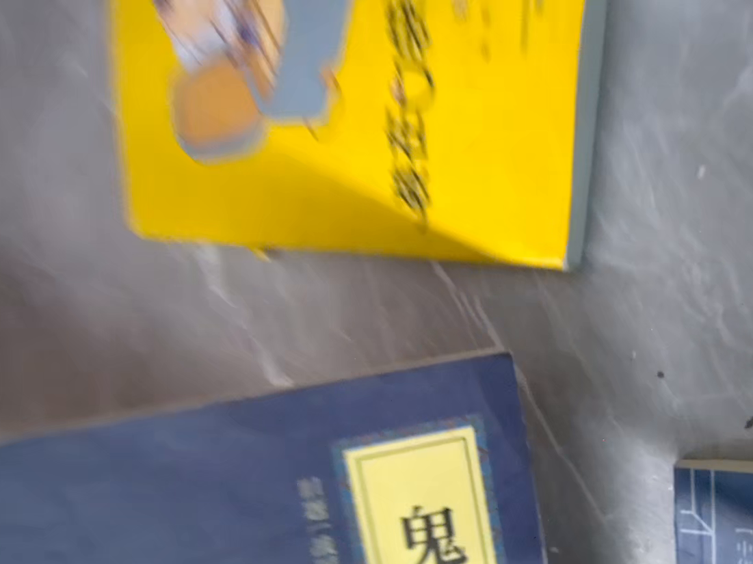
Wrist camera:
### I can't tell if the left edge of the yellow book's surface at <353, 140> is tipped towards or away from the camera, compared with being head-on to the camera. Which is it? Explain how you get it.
Normal (right, down, forward): [-0.69, -0.02, -0.73]
Result: away from the camera

